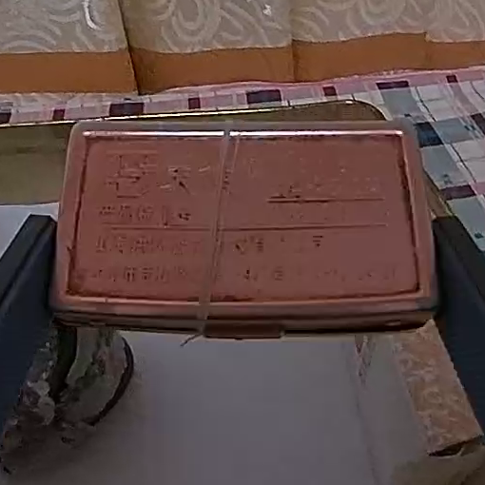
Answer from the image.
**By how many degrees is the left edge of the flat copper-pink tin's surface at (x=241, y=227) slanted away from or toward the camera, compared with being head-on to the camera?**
Away from the camera by 4 deg.

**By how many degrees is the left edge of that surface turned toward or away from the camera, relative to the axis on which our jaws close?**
Away from the camera by 4 deg.

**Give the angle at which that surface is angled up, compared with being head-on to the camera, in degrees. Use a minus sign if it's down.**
24

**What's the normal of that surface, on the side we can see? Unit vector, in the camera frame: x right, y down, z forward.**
x=-0.07, y=-0.38, z=-0.92

